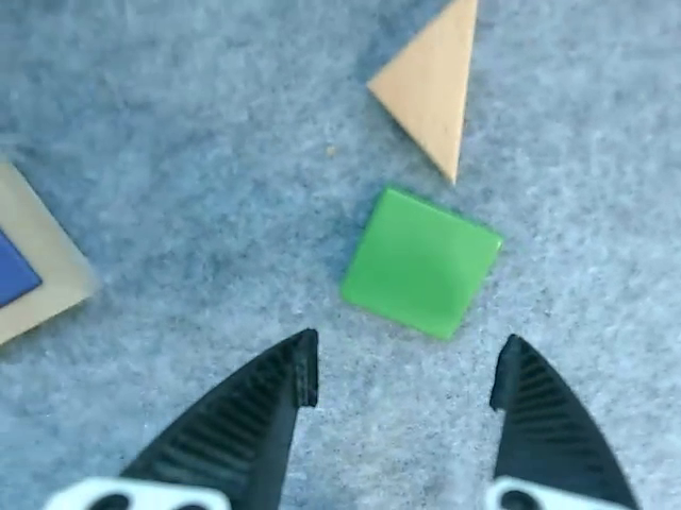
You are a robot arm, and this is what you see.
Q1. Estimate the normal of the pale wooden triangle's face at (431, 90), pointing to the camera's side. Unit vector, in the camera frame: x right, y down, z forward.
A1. (-0.16, 0.45, -0.88)

